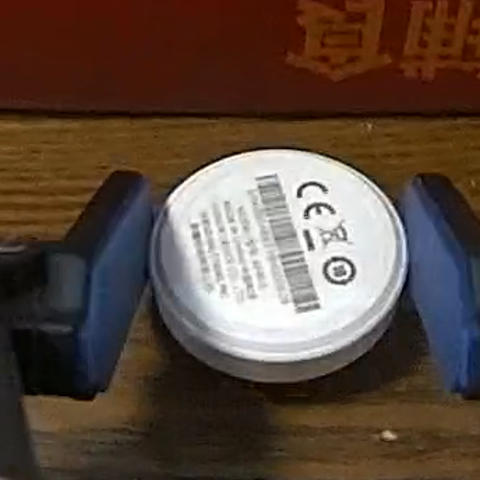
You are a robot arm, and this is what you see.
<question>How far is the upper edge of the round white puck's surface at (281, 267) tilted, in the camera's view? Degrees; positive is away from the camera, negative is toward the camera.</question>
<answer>34</answer>
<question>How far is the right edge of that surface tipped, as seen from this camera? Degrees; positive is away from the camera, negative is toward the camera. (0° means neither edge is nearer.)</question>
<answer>1</answer>
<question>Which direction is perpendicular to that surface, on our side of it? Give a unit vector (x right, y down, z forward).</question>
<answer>(-0.01, -0.58, -0.81)</answer>
